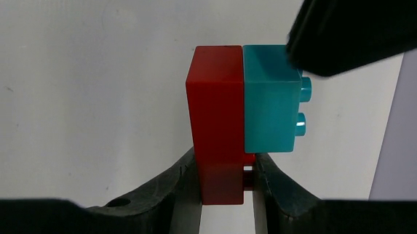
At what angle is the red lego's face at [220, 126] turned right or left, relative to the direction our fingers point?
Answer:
Right by 1 degree
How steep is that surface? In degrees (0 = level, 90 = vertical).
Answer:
35 degrees
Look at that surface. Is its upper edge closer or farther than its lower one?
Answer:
Closer
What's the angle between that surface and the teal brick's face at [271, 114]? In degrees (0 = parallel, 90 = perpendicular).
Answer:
3 degrees
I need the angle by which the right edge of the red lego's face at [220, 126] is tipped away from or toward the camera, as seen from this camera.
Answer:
Toward by 3 degrees
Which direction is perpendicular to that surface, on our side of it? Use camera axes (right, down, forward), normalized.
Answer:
x=-0.07, y=0.59, z=-0.80
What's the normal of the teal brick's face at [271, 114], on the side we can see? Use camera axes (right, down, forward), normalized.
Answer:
x=-0.04, y=0.56, z=-0.83
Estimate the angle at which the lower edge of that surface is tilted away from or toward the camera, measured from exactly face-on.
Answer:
Away by 34 degrees
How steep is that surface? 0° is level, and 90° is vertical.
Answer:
32 degrees
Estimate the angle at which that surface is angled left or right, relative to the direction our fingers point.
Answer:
Right by 3 degrees
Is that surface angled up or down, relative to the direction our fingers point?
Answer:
Up
